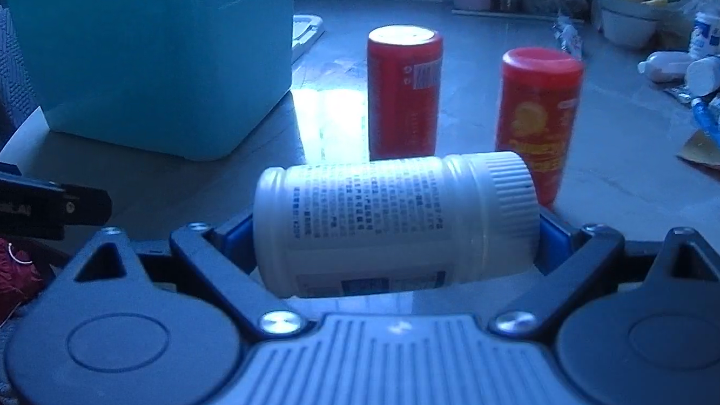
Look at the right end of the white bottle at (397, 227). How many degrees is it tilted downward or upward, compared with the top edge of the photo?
7 deg up

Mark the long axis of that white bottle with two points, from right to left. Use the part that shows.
(538, 206) and (254, 239)

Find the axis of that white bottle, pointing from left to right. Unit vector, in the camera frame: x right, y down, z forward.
x=0.99, y=-0.10, z=0.01

